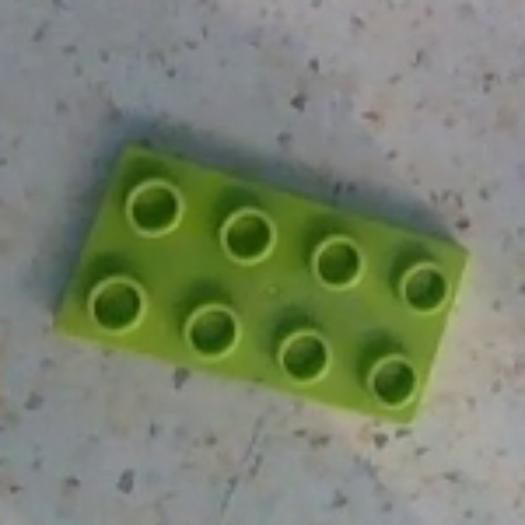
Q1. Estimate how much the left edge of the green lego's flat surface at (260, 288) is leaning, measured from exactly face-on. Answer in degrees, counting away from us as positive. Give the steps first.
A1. Normal (right, down, forward): (0.11, 0.12, -0.99)
Result: -6

